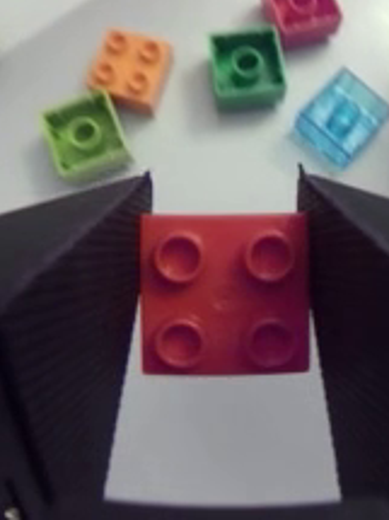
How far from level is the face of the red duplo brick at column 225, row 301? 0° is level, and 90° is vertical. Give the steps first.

Normal (right, down, forward): x=-0.05, y=0.05, z=-1.00
Up: x=-0.04, y=-0.07, z=-1.00
Result: 7 deg

